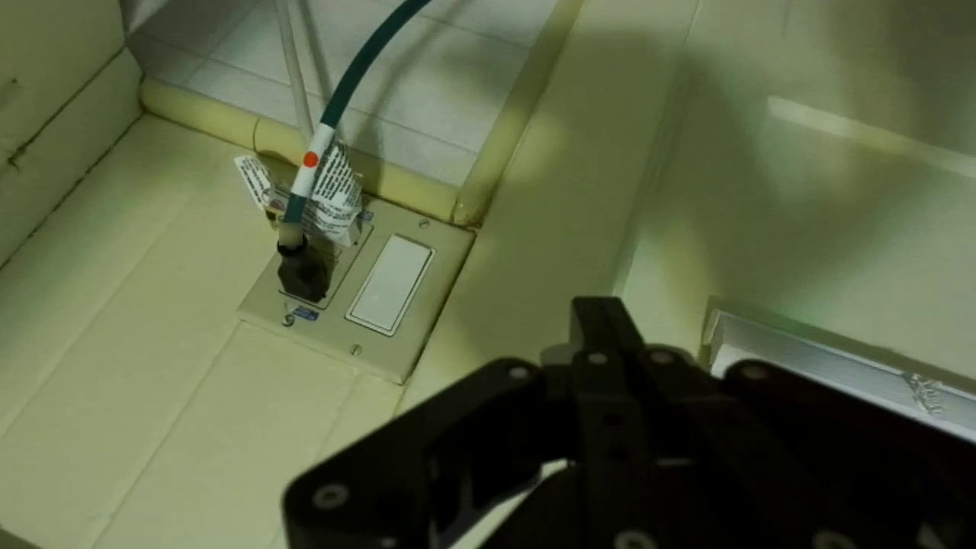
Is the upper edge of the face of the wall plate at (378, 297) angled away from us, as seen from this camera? yep
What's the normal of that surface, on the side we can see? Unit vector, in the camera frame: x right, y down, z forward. [0.06, -0.45, -0.89]
